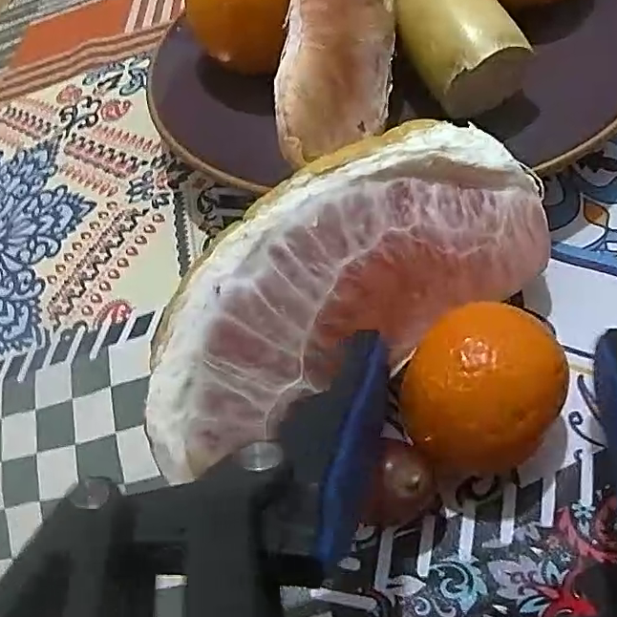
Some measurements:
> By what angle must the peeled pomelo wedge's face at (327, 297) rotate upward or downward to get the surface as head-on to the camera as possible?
turn it up by 4 deg
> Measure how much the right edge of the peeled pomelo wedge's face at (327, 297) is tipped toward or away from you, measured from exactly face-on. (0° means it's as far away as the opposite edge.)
away by 5 deg
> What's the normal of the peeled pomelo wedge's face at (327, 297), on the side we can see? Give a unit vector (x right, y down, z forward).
[0.05, 0.08, -1.00]
